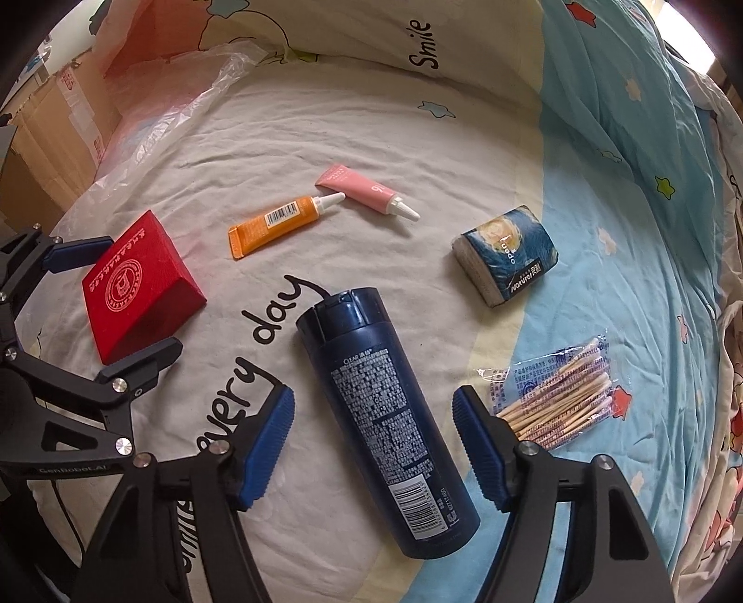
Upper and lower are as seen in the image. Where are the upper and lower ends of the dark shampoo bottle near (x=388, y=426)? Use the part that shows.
(x=330, y=292) and (x=450, y=554)
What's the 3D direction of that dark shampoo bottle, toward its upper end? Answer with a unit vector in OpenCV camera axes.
(-0.40, -0.87, 0.29)
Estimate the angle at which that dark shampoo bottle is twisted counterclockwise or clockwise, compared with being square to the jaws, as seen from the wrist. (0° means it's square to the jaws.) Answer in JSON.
{"direction": "CCW", "degrees": 27}
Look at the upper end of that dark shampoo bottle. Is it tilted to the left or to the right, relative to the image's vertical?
left
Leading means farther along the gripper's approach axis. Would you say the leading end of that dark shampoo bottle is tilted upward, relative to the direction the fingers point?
yes
